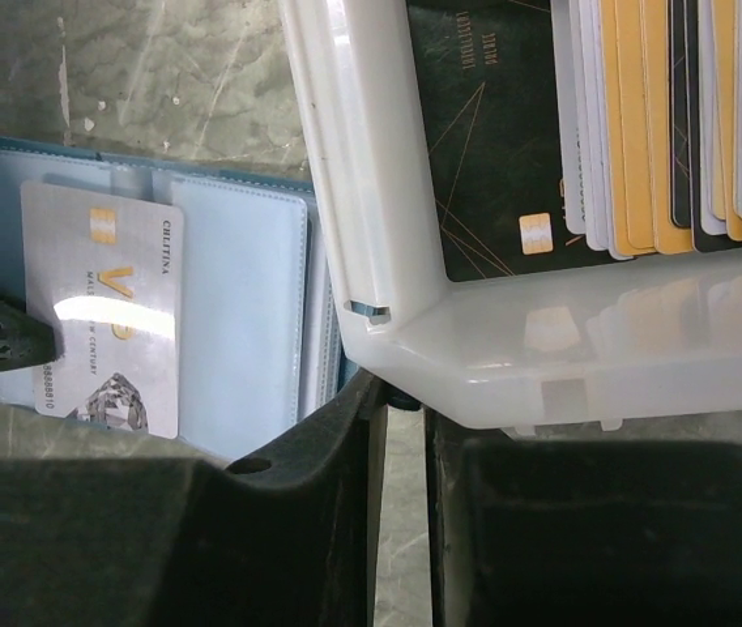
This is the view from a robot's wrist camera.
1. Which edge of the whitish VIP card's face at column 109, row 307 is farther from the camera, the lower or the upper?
Lower
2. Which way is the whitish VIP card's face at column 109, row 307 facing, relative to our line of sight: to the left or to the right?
Left
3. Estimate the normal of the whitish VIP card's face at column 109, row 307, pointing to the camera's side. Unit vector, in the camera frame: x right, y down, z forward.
x=-0.32, y=0.26, z=-0.91
